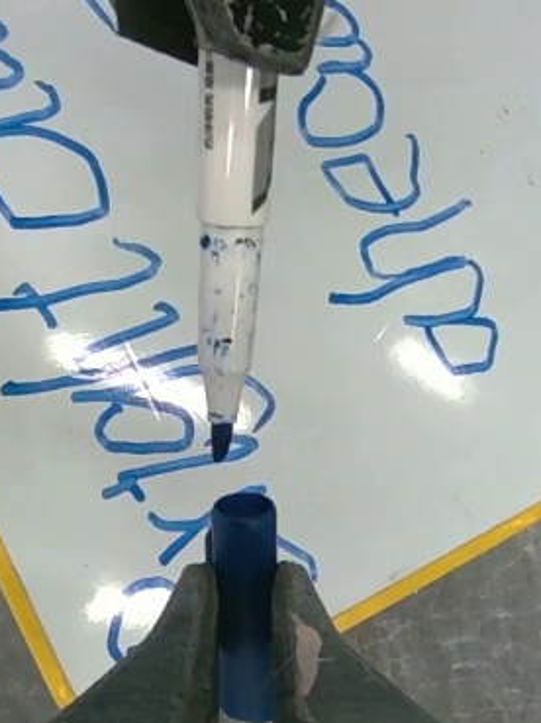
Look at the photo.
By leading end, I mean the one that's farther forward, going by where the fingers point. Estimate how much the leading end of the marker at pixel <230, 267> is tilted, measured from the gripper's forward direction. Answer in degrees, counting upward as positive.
68

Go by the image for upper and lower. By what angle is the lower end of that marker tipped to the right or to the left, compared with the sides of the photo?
3° to the left

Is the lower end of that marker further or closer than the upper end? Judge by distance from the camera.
further

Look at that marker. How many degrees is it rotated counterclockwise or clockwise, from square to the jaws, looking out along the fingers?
5° clockwise

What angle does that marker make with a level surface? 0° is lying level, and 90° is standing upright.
13°

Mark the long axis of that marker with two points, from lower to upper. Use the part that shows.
<218, 461> and <242, 54>

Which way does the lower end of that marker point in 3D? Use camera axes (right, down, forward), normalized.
x=-0.08, y=0.93, z=0.36

